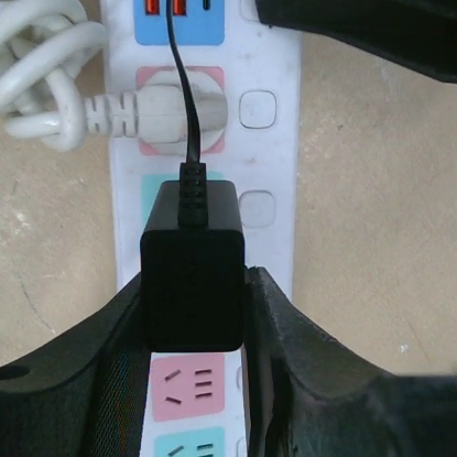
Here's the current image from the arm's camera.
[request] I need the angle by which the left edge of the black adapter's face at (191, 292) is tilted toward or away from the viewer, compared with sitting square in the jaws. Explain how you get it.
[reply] Normal (right, down, forward): x=0.09, y=0.30, z=-0.95
Line between the fingertips: x=1.00, y=0.01, z=0.01
Result: 5° toward the viewer.
